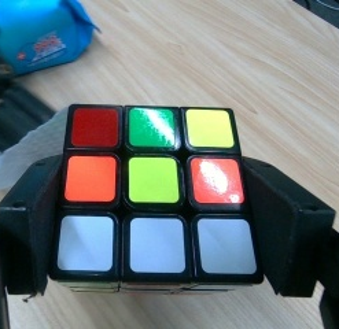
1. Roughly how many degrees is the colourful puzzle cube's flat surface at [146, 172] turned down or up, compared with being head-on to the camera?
26° up
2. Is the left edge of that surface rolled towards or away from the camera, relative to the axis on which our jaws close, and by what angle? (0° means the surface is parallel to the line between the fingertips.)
2° towards the camera
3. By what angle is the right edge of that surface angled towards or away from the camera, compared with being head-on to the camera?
7° away from the camera
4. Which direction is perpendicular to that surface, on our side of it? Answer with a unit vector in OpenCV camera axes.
[0.18, -0.46, -0.87]
